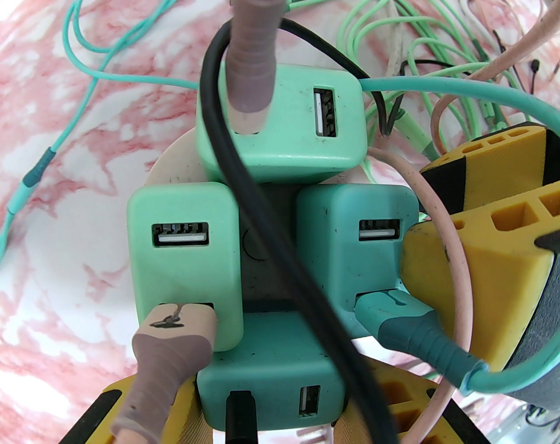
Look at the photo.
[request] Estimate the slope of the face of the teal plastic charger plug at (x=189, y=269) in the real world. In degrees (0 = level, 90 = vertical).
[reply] 2°
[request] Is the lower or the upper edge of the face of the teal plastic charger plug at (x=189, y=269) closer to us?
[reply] The upper edge
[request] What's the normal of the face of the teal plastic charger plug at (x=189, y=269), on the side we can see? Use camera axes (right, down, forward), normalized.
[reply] (0.14, 0.08, -0.99)
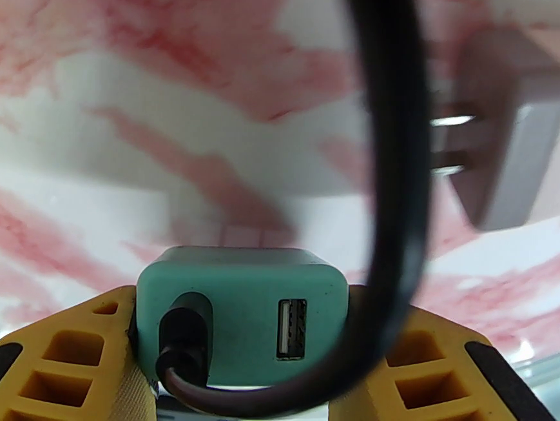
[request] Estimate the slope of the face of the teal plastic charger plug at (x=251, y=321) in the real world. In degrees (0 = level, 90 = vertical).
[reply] 34°
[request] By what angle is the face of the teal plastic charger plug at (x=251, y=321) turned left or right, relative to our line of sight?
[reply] 0°
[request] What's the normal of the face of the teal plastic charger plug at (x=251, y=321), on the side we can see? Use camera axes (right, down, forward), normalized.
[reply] (0.07, 0.19, -0.98)
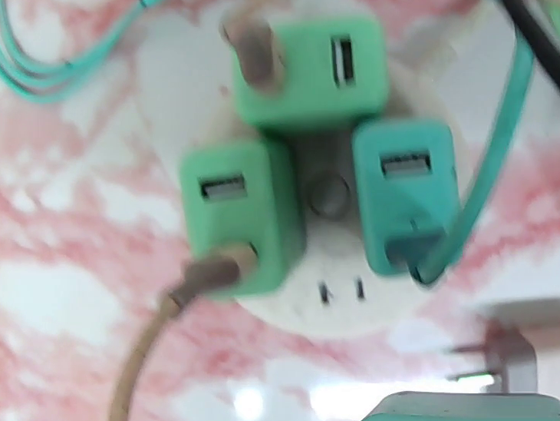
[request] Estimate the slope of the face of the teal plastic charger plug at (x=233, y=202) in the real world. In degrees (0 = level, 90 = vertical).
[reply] 2°
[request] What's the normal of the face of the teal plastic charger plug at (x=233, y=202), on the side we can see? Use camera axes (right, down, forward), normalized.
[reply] (-0.12, 0.09, -0.99)
